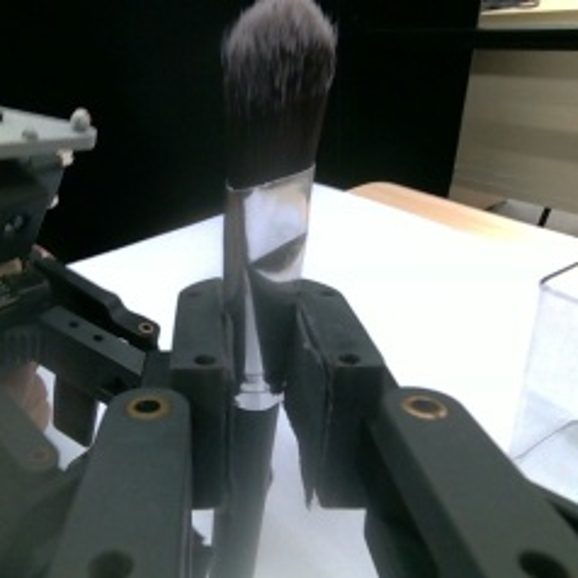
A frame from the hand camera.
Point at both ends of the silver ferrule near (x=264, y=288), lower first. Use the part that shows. (x=259, y=410) and (x=269, y=166)
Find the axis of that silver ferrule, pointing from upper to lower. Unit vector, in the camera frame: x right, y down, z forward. (-0.05, 0.95, 0.30)
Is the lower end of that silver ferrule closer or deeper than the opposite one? Deeper
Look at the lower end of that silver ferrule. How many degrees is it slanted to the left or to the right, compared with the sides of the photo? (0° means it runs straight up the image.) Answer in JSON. {"direction": "left", "degrees": 2}
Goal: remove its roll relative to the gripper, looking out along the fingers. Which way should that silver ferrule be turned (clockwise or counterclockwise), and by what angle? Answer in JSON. {"turn": "none", "degrees": 0}
